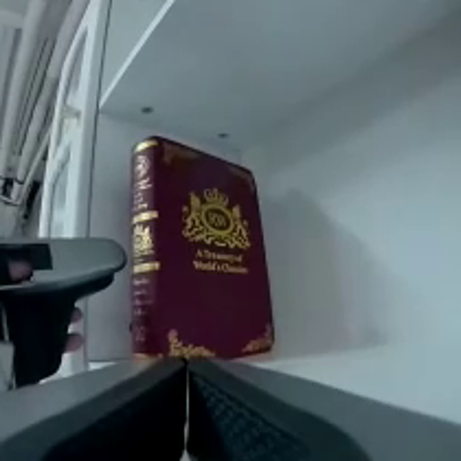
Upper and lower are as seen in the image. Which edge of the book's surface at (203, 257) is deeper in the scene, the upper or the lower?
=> upper
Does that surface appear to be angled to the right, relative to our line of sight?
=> yes
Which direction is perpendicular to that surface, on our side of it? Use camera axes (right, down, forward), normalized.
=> [0.69, -0.26, -0.67]
